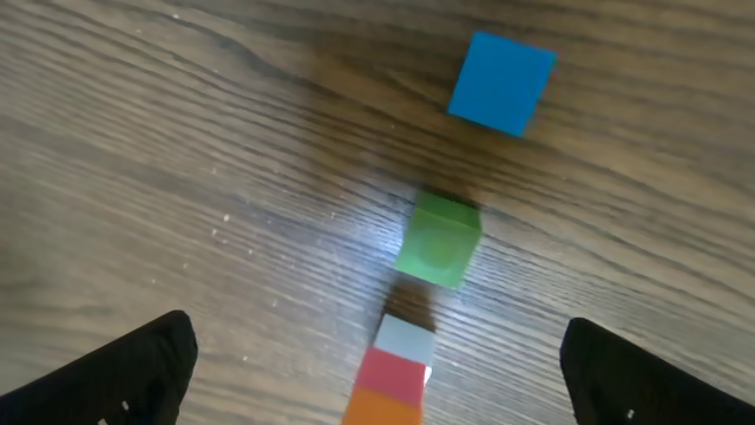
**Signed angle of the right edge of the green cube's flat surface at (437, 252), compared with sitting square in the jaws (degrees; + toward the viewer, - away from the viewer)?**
10

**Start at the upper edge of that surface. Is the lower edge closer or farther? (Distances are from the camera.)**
farther

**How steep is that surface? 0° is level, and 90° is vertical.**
0 degrees

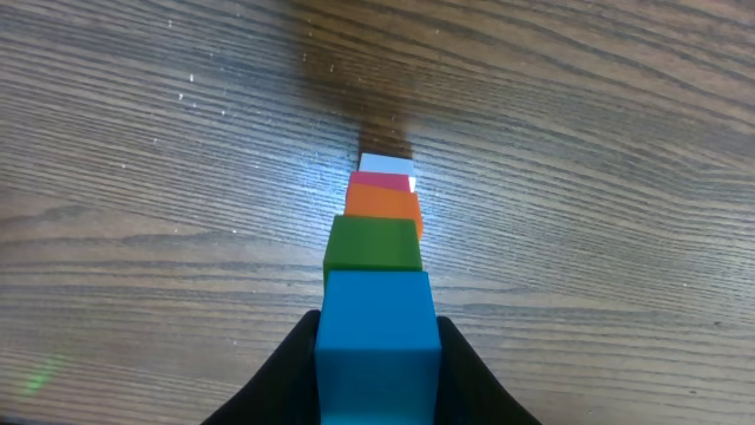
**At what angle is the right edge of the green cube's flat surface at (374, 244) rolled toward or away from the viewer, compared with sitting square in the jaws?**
0 degrees

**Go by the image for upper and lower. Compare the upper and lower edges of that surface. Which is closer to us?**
the lower edge

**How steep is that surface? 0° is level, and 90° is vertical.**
83 degrees

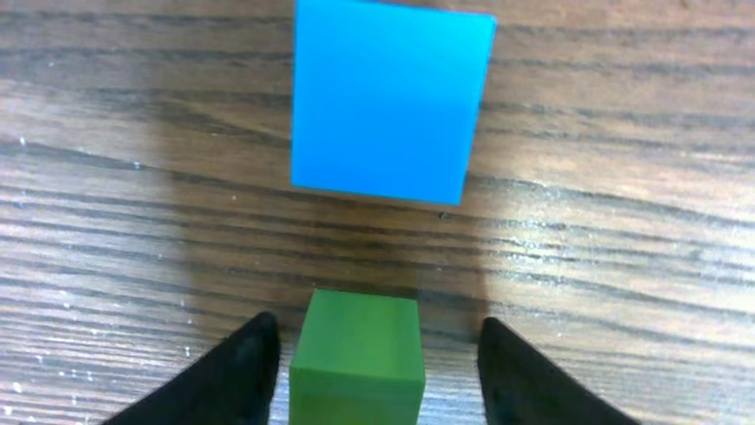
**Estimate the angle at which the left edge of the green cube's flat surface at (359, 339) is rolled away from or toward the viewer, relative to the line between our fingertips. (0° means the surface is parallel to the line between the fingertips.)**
toward the viewer by 6 degrees

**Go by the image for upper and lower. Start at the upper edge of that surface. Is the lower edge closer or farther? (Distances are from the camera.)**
closer

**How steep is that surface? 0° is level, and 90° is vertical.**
90 degrees

